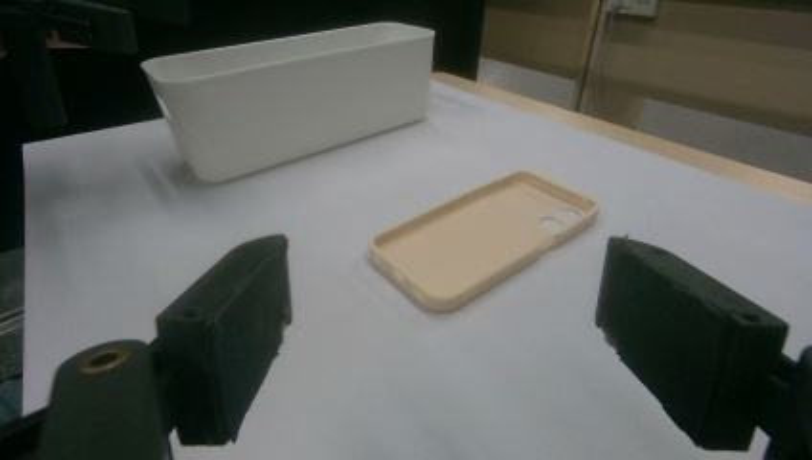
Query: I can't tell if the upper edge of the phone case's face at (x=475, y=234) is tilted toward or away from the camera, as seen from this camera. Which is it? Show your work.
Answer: Normal (right, down, forward): [-0.01, -0.80, -0.59]
Result: away from the camera
